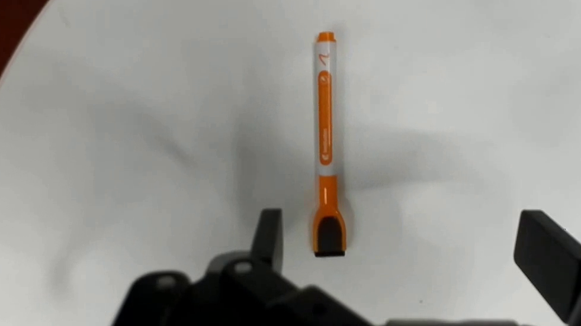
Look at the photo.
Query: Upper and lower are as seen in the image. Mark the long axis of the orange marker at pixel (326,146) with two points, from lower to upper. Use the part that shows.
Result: (330,256) and (322,32)
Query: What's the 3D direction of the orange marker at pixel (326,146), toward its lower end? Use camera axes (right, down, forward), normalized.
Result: (0.05, 0.99, 0.14)
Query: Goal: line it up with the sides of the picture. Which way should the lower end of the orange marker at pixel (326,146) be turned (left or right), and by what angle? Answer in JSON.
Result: {"turn": "left", "degrees": 2}
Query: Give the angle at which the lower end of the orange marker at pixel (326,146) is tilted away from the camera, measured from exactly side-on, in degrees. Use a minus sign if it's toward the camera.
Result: 7
